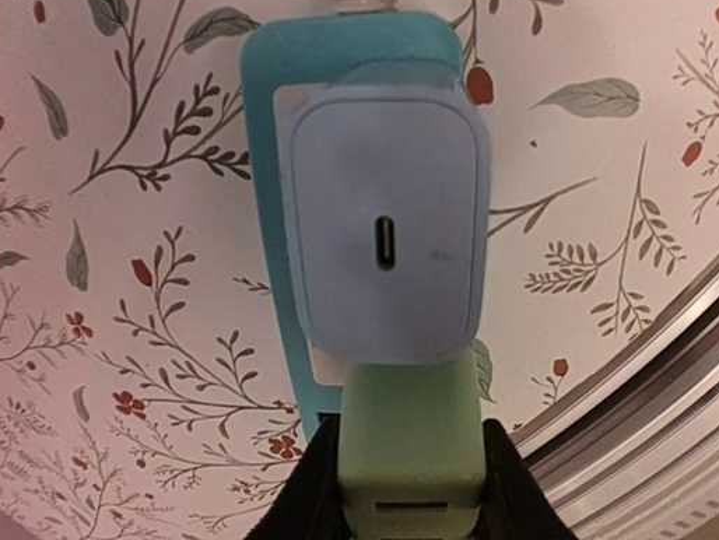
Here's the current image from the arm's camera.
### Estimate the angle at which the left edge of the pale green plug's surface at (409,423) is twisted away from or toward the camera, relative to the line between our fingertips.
2° away from the camera

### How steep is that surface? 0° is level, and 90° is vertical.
75°

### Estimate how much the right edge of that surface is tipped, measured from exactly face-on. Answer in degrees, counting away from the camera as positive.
-2

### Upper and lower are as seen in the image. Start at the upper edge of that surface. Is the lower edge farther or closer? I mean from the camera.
closer

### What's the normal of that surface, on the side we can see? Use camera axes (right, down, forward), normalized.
(-0.10, -0.71, -0.70)

